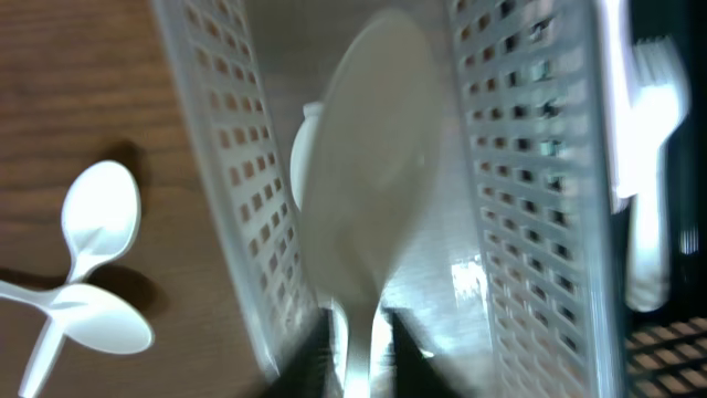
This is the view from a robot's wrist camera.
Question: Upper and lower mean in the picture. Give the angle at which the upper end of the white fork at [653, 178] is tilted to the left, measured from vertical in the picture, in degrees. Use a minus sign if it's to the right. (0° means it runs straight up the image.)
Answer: -4

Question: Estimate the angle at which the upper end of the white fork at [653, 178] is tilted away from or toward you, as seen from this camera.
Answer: 11 degrees toward

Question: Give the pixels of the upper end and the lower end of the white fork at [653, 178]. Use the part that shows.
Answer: [664, 38] and [642, 311]

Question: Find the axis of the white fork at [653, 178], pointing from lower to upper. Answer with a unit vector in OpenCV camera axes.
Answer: [-0.10, -0.97, -0.20]

